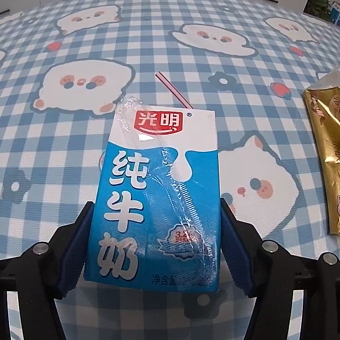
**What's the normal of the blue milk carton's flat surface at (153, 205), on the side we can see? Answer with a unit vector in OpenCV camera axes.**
x=0.08, y=-0.44, z=-0.90

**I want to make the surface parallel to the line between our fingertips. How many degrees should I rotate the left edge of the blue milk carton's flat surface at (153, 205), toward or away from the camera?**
0 degrees

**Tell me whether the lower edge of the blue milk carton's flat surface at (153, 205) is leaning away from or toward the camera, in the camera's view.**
toward

